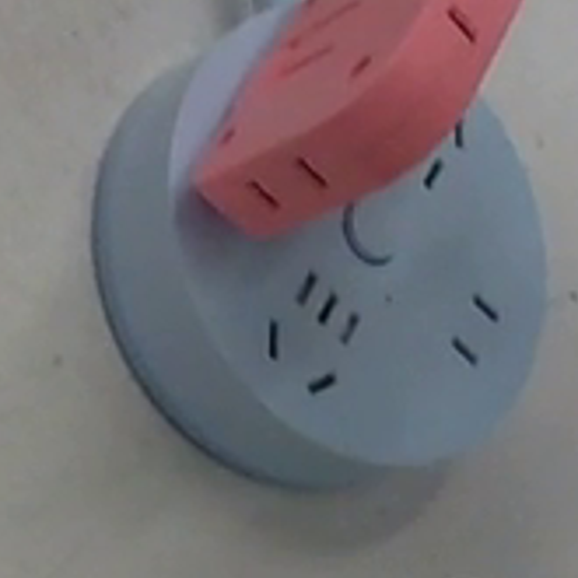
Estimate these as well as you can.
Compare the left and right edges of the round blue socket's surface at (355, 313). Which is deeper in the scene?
the right edge
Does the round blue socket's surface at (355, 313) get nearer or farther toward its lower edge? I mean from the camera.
nearer
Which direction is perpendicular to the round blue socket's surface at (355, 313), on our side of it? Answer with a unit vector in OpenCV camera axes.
x=0.59, y=-0.25, z=-0.77
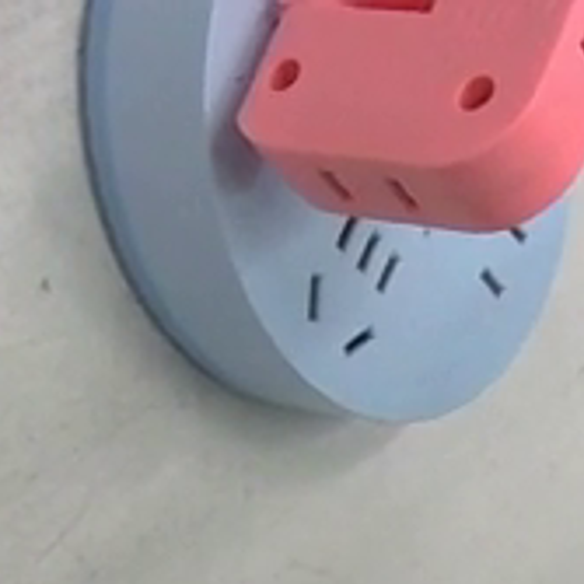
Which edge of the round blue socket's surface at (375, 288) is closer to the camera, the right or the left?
the left edge
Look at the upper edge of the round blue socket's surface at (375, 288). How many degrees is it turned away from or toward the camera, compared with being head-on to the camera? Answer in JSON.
{"direction": "toward", "degrees": 7}
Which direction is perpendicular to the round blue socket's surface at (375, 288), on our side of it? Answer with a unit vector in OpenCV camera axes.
x=0.70, y=0.08, z=-0.71
